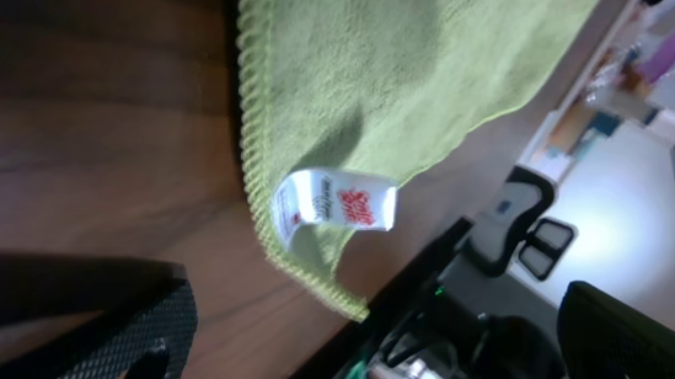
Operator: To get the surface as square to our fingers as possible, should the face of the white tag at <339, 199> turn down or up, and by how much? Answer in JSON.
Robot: {"turn": "up", "degrees": 11}
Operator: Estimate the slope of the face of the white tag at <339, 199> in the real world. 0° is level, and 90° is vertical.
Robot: 55°
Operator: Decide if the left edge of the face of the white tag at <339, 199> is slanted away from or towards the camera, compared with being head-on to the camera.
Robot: away
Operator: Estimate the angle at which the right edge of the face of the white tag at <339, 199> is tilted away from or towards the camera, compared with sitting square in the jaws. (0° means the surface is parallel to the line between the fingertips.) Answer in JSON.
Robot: {"direction": "towards", "degrees": 3}
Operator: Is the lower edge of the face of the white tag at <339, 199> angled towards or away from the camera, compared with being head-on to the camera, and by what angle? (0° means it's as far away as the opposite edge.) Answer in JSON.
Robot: {"direction": "away", "degrees": 43}
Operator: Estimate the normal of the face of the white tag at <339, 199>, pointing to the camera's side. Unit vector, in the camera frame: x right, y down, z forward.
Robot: (-0.12, 0.66, -0.74)
